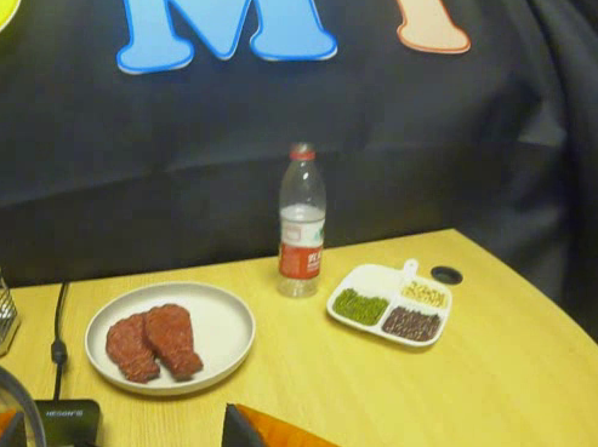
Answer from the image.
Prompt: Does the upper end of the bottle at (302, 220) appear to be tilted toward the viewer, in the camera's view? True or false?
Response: True

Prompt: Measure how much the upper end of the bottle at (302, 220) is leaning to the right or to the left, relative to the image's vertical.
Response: Right by 2 deg

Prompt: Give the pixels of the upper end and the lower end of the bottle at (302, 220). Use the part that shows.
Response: (301, 143) and (297, 296)

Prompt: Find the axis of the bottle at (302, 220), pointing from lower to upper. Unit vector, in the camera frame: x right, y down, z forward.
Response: x=0.03, y=-0.98, z=-0.21

